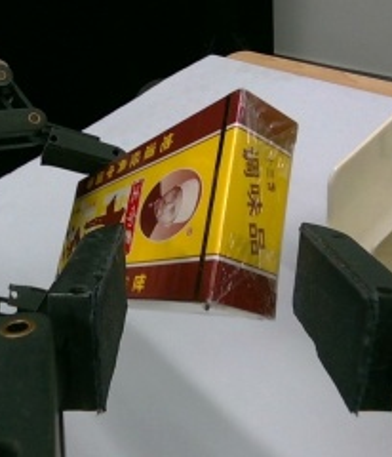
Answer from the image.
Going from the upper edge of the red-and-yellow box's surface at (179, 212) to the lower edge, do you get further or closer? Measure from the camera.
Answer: Closer.
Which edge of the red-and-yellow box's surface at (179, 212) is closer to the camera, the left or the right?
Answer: Right.
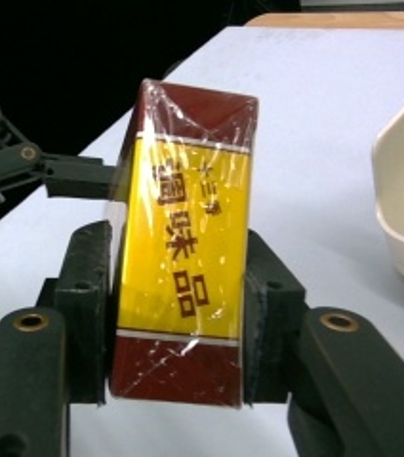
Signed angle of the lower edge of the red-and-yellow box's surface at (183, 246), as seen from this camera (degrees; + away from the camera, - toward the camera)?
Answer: -4
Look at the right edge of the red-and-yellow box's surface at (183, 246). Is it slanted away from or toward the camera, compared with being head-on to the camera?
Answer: Away.
